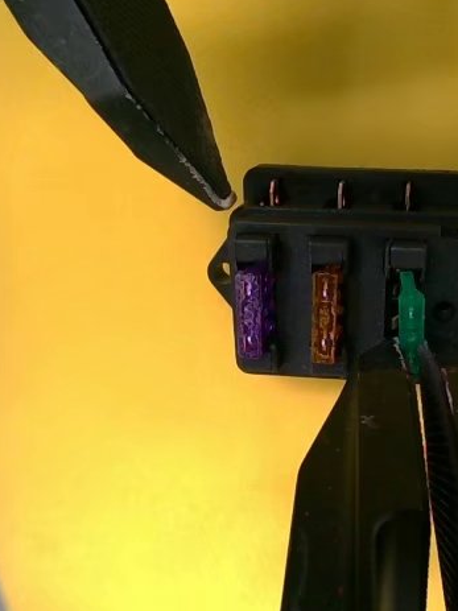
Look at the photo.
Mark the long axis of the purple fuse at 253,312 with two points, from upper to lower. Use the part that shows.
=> 252,265 and 255,358
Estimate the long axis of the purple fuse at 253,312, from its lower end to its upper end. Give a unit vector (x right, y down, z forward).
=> [-0.04, -0.94, -0.34]
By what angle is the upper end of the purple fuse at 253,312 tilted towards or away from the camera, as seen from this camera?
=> 21 degrees towards the camera
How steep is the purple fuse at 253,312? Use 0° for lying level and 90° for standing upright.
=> 7 degrees
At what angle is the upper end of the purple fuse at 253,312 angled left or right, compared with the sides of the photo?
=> 2 degrees left
